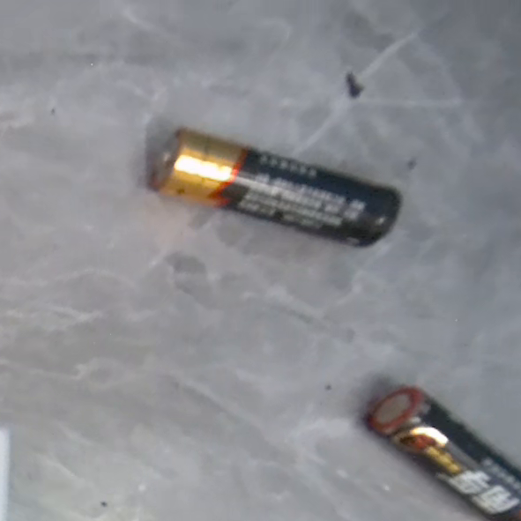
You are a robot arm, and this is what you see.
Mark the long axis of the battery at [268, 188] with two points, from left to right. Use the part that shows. [158, 156] and [393, 224]
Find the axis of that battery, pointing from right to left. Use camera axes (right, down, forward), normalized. [-0.84, -0.34, -0.42]
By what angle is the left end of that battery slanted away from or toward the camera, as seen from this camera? 24° toward the camera
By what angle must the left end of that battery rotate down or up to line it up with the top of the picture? Turn it 16° down
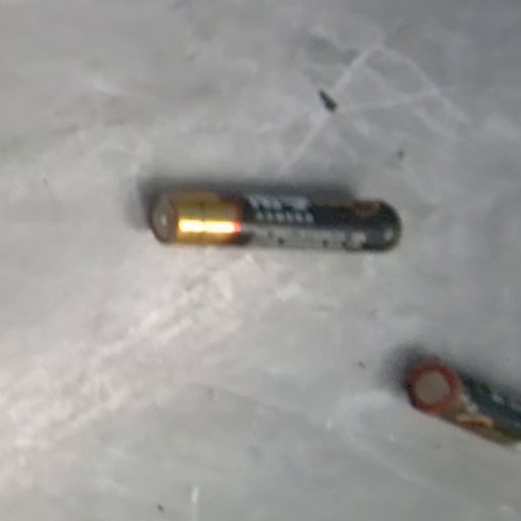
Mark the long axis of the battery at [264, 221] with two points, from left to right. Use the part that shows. [150, 215] and [400, 228]
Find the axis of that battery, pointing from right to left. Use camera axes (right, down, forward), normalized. [-0.83, -0.01, -0.56]
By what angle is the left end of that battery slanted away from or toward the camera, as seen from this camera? 34° toward the camera
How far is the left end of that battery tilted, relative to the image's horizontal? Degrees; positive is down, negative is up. -3
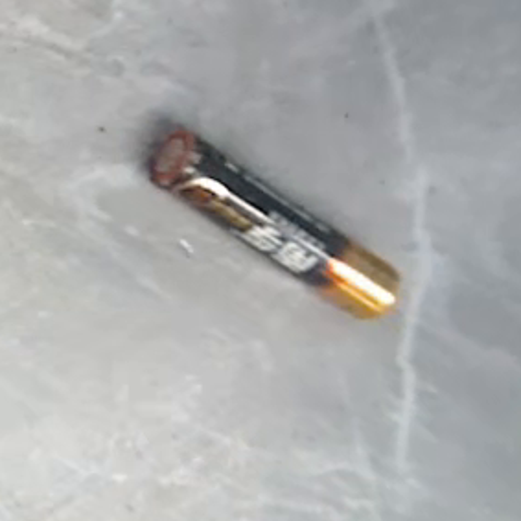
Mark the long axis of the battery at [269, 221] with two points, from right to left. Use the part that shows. [392, 307] and [157, 143]
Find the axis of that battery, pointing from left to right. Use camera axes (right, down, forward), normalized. [0.71, 0.50, 0.49]
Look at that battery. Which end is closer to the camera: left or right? The left end
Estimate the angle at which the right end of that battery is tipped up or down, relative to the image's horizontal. 35° down
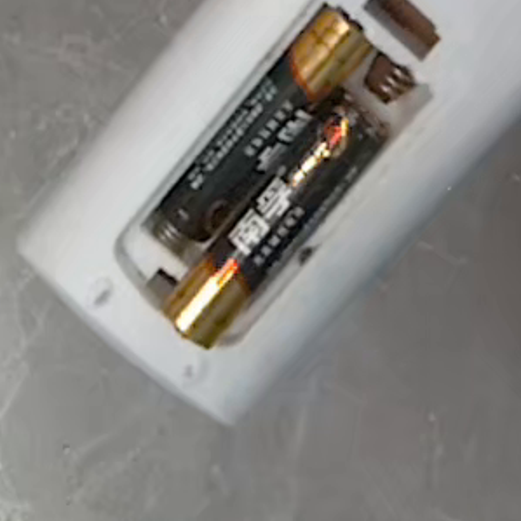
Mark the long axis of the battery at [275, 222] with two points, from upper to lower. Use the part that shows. [366, 113] and [181, 334]
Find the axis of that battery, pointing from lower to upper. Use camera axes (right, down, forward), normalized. [0.63, -0.70, -0.33]
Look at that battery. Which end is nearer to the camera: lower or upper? The upper end
